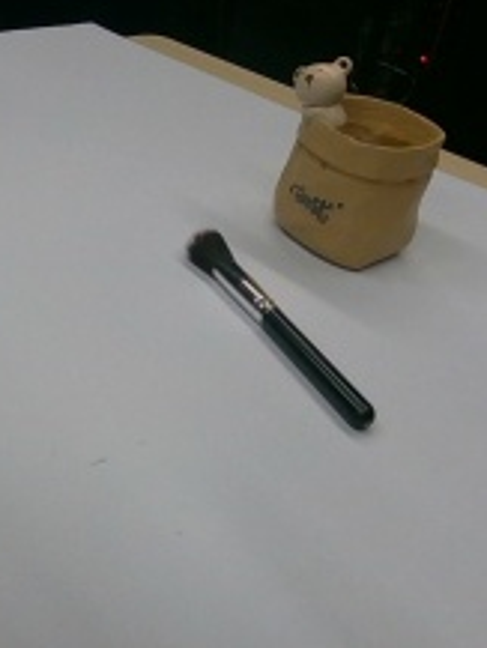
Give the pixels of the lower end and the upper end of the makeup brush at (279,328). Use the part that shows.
(368,426) and (195,236)

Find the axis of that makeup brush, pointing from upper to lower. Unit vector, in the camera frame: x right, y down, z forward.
[0.51, 0.60, -0.62]

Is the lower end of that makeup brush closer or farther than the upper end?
Closer.

